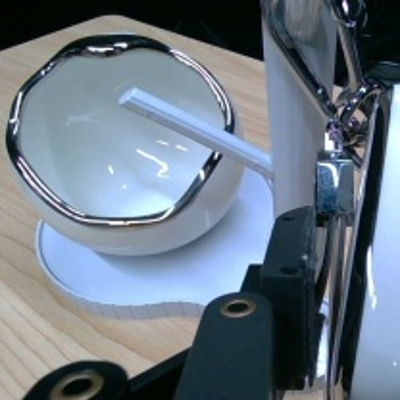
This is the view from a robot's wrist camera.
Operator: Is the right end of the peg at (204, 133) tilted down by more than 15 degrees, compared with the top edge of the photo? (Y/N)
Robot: Y
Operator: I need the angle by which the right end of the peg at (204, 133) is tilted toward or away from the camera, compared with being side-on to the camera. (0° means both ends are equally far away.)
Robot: 7 degrees away from the camera
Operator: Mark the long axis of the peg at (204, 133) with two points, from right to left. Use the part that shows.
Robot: (277, 169) and (122, 93)
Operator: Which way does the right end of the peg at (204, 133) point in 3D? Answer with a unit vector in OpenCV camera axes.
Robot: x=0.91, y=0.39, z=0.17
